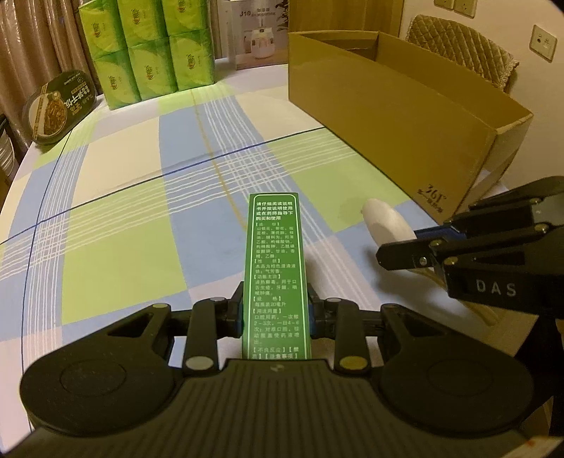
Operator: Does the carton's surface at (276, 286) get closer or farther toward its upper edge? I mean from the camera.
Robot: farther
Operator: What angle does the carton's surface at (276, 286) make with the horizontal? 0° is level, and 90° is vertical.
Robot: 0 deg
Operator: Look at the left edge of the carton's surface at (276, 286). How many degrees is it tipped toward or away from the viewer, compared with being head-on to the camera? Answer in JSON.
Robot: {"direction": "none", "degrees": 0}
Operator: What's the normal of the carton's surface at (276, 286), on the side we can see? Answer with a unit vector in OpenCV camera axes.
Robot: x=0.02, y=-0.59, z=-0.80
